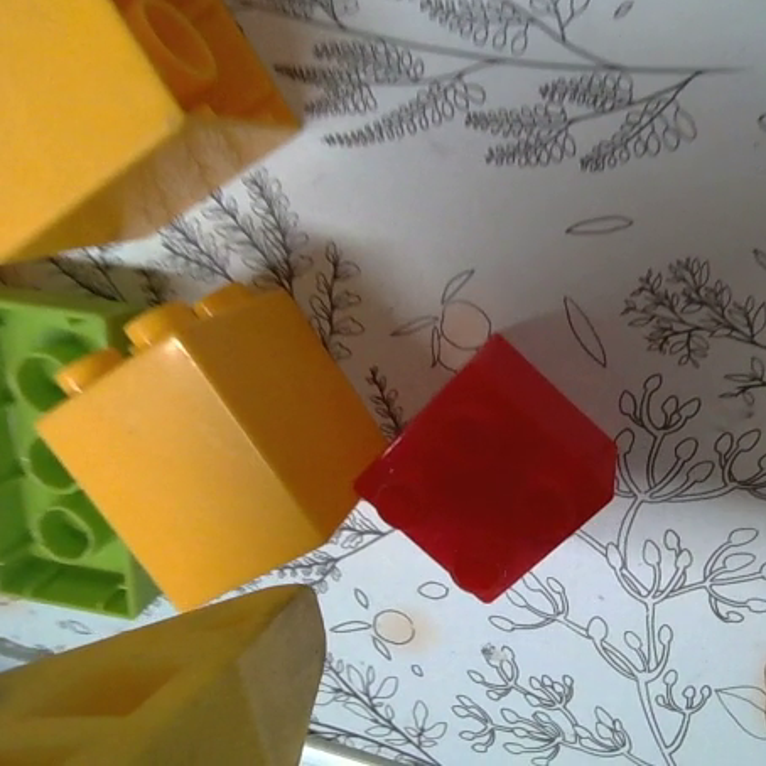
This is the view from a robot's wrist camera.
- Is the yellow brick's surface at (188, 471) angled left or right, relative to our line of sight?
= Left.
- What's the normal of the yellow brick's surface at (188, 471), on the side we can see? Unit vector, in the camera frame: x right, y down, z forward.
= [-0.32, 0.31, -0.90]
